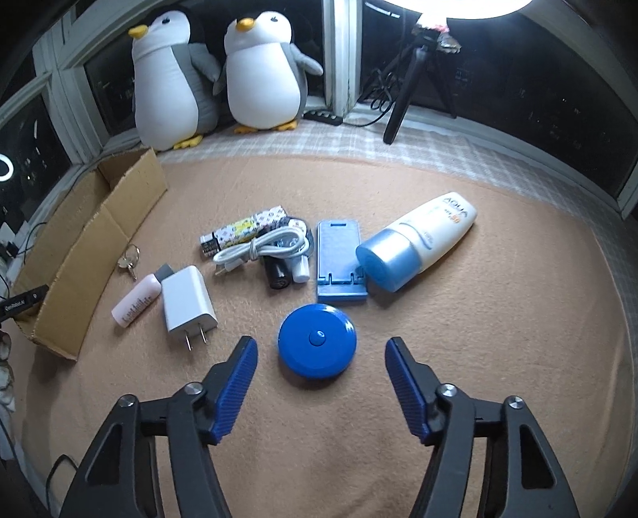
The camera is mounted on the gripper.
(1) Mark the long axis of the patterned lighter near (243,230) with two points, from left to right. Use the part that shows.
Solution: (201,250) and (286,211)
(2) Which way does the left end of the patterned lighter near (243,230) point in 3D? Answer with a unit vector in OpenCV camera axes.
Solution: x=-0.89, y=0.40, z=-0.22
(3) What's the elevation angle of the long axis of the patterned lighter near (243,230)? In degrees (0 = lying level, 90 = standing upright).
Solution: 2°
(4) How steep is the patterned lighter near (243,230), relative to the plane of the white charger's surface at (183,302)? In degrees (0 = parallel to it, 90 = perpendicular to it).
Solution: 2°
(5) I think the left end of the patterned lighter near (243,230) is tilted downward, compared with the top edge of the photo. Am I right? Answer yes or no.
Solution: yes
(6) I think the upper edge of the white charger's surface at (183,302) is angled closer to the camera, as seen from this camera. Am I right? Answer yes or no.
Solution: no
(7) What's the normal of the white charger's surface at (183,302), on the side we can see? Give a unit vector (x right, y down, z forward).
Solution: x=-0.02, y=-0.60, z=-0.80
